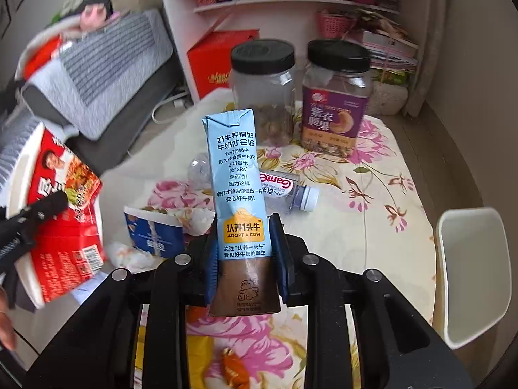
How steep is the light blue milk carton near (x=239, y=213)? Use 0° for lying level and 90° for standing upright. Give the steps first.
Ends: upper (x=231, y=109); lower (x=249, y=316)
Axis, lower to upper (right, down, forward): x=-0.11, y=-0.94, z=0.31
Up: x=-0.10, y=-0.53, z=-0.84
Result: 15 degrees.
